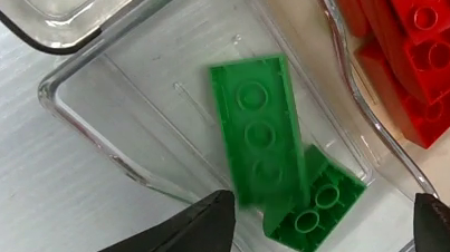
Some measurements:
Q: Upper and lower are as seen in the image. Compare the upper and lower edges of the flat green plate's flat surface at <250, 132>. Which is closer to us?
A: Upper.
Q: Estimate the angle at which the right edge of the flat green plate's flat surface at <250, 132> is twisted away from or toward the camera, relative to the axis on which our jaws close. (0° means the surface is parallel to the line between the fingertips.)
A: 7° away.
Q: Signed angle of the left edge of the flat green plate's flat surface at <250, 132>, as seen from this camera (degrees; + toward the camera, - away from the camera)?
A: -4
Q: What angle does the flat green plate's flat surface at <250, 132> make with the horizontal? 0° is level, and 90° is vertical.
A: 27°.
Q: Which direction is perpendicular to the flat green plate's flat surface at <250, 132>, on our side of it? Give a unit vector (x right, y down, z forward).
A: x=-0.13, y=0.17, z=-0.98
